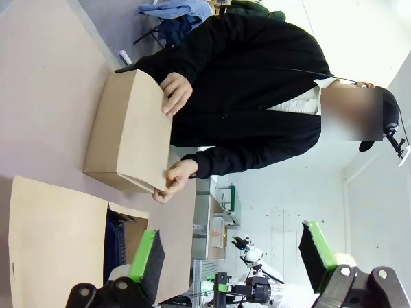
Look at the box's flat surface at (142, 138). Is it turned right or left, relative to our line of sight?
right
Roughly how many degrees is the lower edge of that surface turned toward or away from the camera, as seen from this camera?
4 deg toward
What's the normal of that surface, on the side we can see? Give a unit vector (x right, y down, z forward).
x=0.97, y=-0.01, z=-0.23
